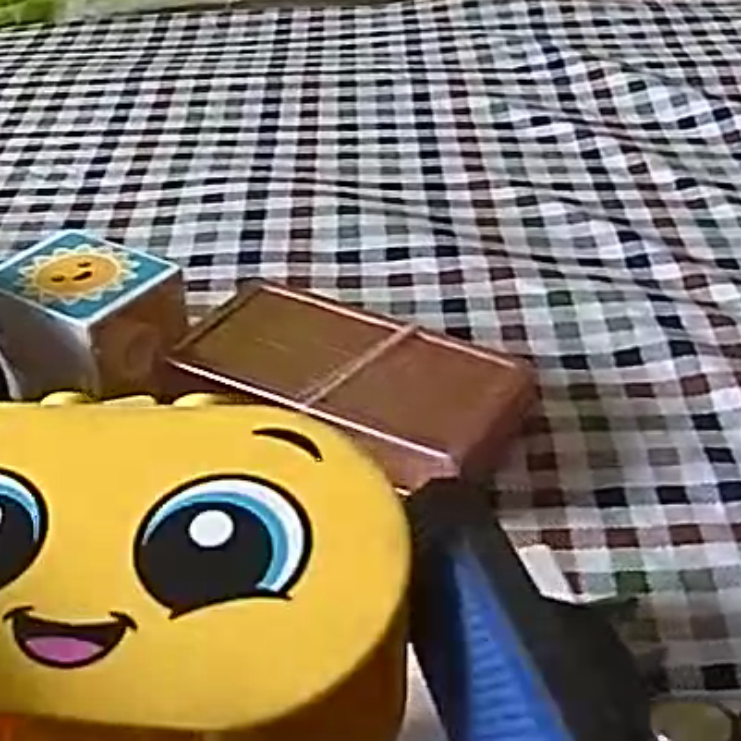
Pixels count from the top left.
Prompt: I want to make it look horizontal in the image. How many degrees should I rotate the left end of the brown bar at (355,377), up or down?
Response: turn it 23 deg down

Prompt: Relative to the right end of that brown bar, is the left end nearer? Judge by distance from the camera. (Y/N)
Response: N

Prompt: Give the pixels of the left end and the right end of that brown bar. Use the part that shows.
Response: (190,306) and (520,448)

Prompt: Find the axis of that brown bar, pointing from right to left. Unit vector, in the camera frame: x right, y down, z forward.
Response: (-0.82, -0.35, 0.46)

